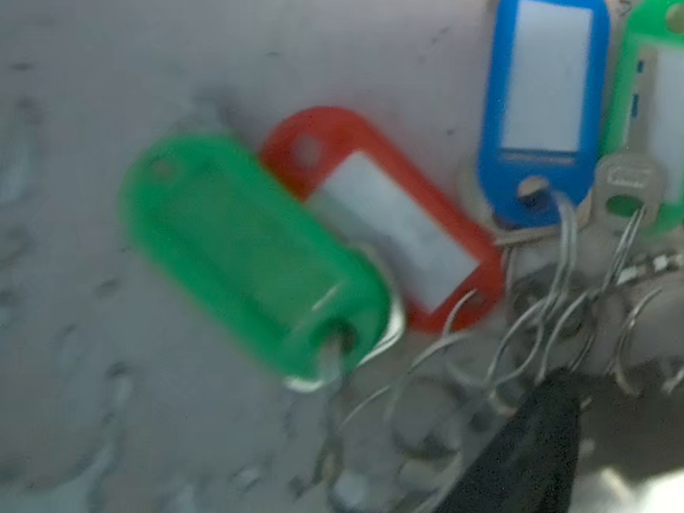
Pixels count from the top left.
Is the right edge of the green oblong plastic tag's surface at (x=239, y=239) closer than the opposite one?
Yep.
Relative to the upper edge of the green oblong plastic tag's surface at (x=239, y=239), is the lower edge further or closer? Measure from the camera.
Further.
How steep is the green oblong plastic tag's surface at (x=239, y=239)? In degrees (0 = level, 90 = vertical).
4 degrees.
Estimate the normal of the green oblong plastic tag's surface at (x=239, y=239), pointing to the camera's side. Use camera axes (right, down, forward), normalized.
x=-0.41, y=0.22, z=-0.88
